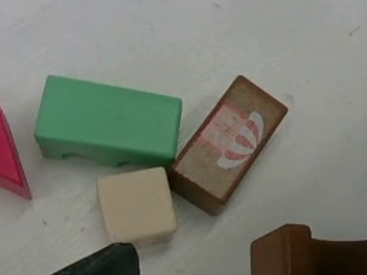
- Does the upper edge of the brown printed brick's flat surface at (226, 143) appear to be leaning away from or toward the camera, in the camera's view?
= Away from the camera.
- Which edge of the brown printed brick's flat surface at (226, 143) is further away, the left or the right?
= The right edge.
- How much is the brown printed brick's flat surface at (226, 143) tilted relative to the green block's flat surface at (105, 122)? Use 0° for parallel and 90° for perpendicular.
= 6°.
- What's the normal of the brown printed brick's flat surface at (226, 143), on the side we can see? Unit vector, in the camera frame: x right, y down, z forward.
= x=0.19, y=-0.23, z=-0.95
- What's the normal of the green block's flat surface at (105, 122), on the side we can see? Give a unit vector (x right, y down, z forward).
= x=0.19, y=-0.34, z=-0.92
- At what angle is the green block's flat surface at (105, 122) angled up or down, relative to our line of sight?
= 21° up.
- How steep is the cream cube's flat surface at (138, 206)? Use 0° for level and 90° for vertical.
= 4°.
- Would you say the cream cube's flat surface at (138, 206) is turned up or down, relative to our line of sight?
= Up.
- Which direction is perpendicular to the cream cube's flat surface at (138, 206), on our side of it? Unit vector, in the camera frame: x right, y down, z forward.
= x=0.11, y=-0.27, z=-0.96
